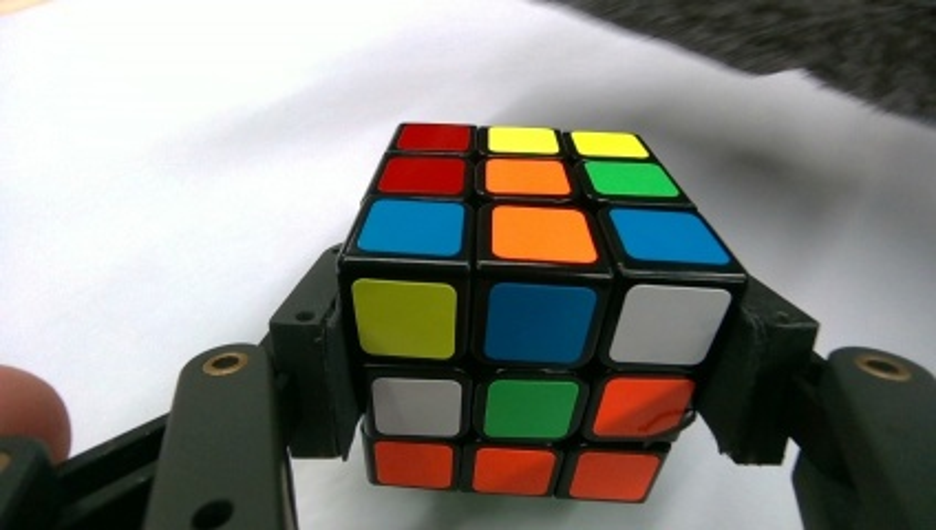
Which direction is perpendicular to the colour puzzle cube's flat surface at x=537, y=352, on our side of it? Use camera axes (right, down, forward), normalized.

(-0.01, 0.52, -0.85)

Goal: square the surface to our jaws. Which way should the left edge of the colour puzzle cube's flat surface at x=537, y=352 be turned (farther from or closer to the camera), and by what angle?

turn it closer to the camera by 1°

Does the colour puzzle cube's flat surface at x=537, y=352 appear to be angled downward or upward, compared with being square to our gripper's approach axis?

downward

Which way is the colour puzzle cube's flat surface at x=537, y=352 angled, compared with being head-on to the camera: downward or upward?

downward

